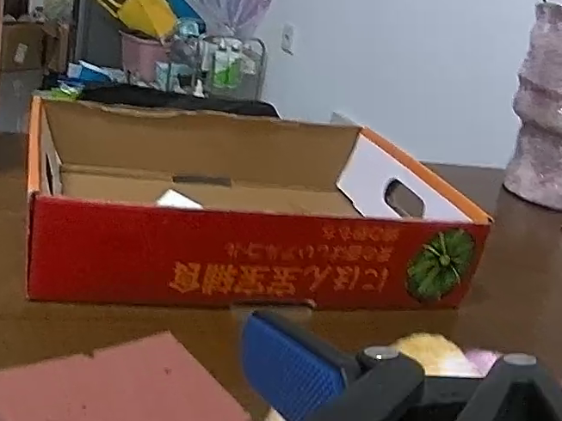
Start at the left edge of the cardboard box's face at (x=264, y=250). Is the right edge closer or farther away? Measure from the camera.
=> Farther away
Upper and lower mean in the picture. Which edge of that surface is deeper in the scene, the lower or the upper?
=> Lower
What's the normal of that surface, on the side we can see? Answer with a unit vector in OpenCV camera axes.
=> x=0.32, y=0.45, z=-0.83
